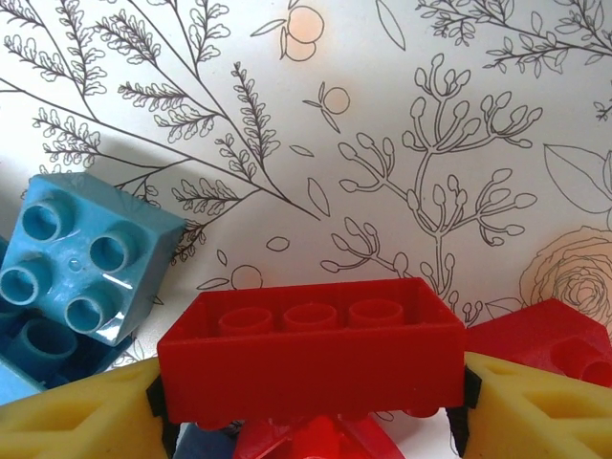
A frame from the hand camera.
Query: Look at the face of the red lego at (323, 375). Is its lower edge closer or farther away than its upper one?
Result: farther away
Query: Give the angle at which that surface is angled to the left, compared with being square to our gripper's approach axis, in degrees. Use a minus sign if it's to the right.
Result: 0
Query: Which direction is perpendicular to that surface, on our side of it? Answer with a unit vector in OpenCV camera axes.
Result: [0.00, 0.19, -0.98]
